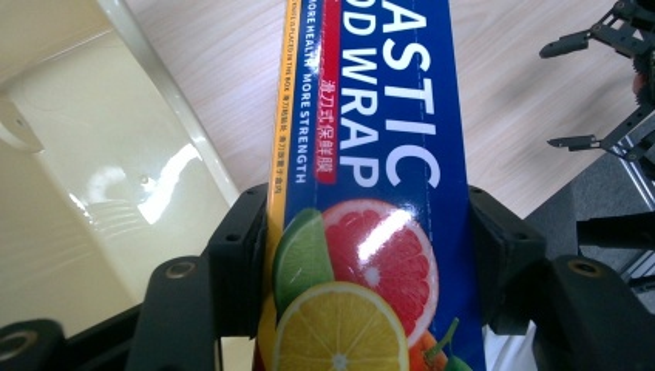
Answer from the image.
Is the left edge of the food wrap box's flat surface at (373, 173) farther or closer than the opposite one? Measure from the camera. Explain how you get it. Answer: Normal (right, down, forward): [0.11, -0.32, -0.94]
Result: closer
